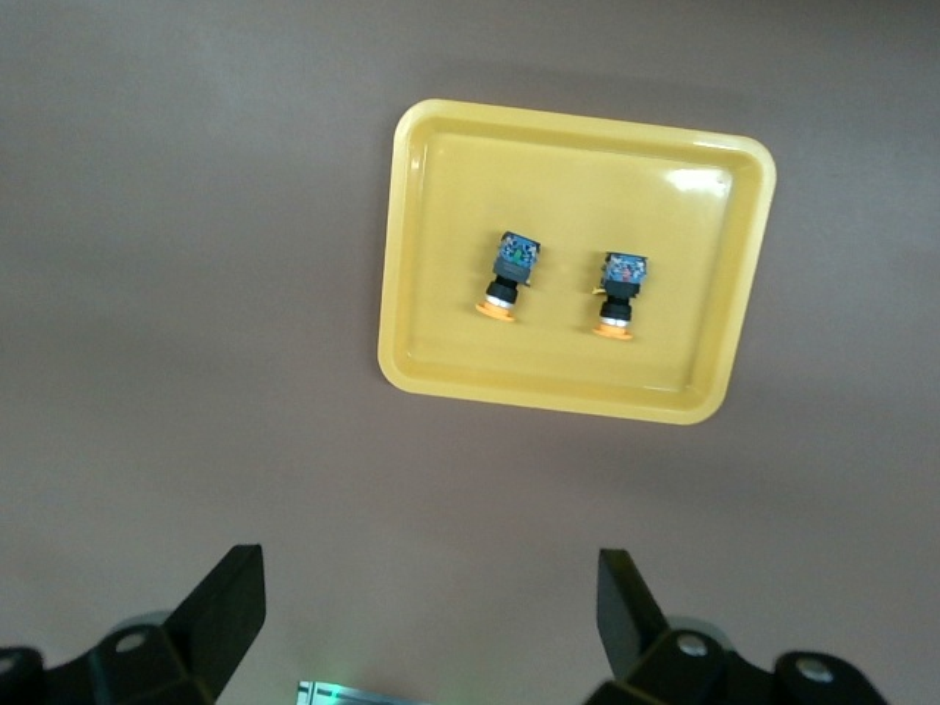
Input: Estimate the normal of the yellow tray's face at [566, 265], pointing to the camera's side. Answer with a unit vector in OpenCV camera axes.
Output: [-0.04, 0.25, -0.97]
